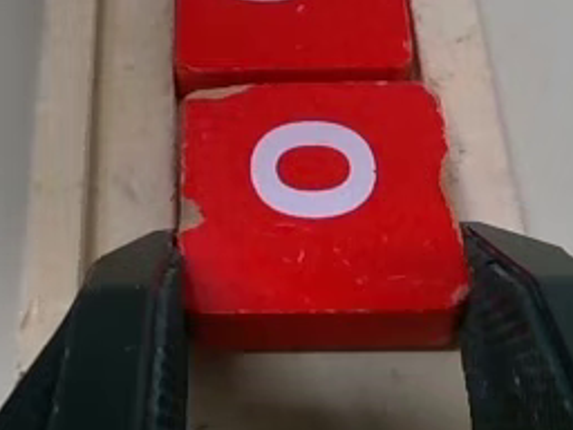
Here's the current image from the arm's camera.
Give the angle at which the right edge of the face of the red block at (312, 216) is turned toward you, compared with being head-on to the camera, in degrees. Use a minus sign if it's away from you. -3
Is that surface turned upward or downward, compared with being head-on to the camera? upward
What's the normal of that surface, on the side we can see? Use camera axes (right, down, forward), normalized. (0.01, -0.52, -0.86)
